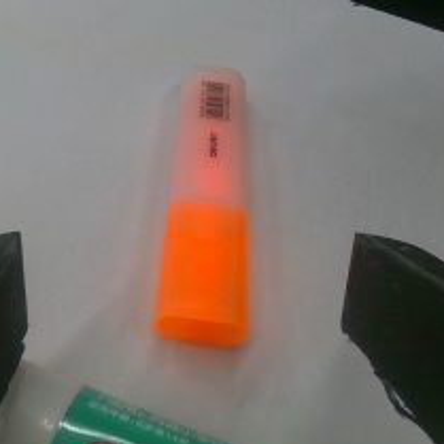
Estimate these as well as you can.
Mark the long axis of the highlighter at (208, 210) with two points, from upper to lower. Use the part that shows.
(216, 68) and (200, 343)
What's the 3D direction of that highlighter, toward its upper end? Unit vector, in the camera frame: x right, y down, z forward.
(0.02, -0.75, 0.66)
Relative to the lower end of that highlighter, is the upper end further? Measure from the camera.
yes
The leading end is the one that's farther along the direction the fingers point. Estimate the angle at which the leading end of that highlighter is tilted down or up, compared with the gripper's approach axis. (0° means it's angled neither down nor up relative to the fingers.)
up by 35 degrees
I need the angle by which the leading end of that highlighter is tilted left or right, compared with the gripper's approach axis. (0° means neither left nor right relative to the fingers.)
right by 9 degrees
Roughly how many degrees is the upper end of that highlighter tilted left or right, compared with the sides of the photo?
right by 3 degrees
